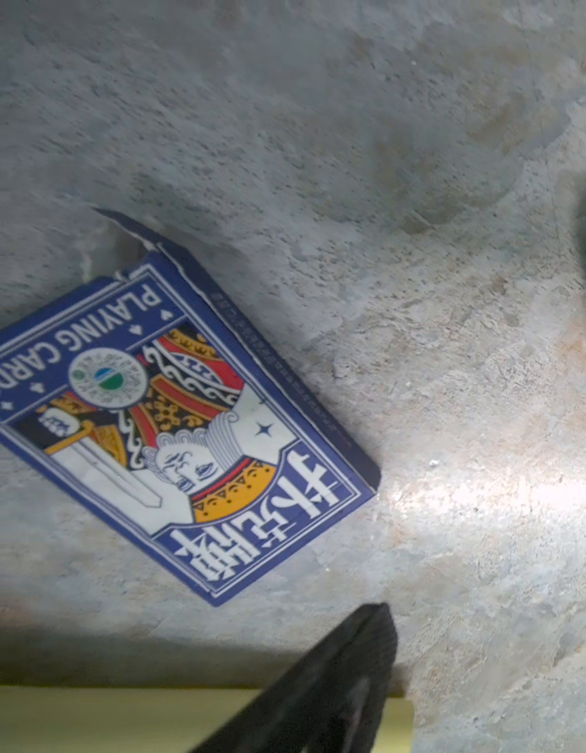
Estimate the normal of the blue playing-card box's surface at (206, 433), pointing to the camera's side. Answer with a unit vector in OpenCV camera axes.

(-0.23, 0.24, -0.94)

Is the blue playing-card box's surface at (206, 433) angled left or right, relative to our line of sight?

Left

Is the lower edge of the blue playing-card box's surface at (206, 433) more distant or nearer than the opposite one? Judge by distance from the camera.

More distant

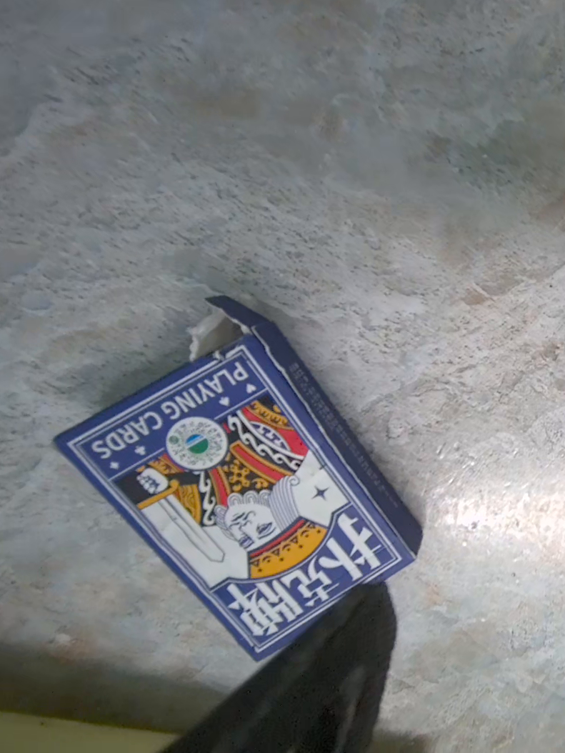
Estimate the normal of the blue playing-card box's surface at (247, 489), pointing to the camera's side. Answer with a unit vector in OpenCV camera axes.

(-0.34, 0.25, -0.91)

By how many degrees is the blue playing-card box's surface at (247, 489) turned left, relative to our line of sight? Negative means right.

23

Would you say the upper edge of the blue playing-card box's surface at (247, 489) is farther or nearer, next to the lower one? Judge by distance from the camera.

Nearer

